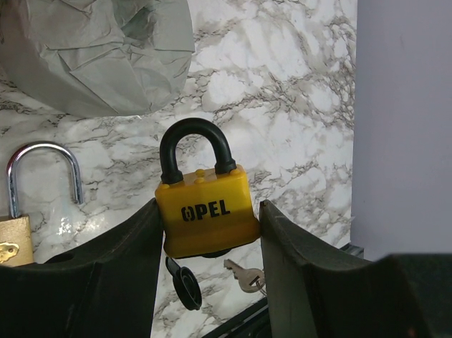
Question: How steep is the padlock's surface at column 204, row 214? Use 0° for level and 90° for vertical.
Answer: 38°.

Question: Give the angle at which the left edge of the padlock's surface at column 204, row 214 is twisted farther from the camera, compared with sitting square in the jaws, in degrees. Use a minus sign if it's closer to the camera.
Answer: -4

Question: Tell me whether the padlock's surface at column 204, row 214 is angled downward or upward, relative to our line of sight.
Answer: Downward.

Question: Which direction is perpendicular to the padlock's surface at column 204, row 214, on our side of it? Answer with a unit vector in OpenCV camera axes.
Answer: x=0.08, y=0.18, z=-0.98

